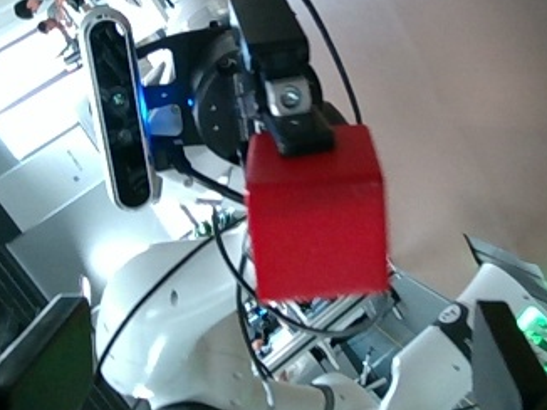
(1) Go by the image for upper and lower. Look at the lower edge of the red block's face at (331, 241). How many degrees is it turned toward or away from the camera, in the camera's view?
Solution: away from the camera by 31 deg
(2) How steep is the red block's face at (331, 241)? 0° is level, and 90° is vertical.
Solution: 66 deg
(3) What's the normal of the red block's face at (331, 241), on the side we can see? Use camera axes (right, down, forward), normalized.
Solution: x=-0.03, y=0.47, z=-0.88
